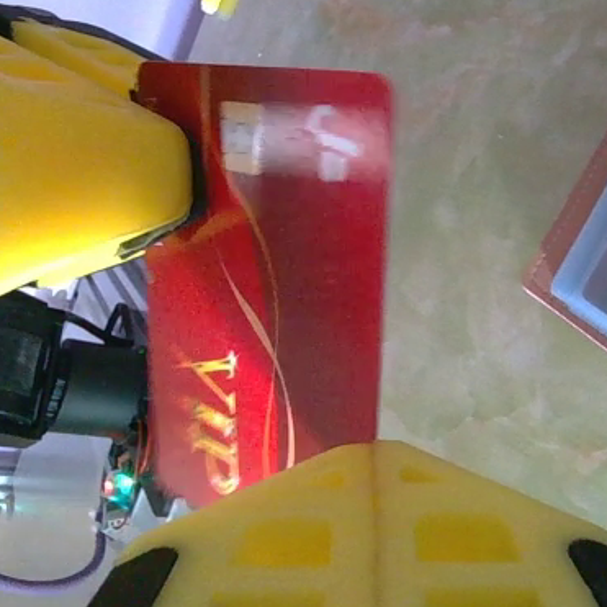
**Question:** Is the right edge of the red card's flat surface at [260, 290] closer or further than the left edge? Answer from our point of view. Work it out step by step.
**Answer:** Normal (right, down, forward): x=-0.58, y=0.26, z=-0.77
Result: closer

